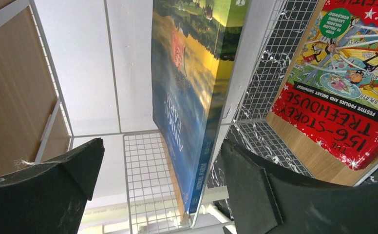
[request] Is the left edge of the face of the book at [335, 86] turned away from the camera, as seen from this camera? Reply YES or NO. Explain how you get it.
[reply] Normal (right, down, forward): [-0.89, 0.13, -0.44]
Result: YES
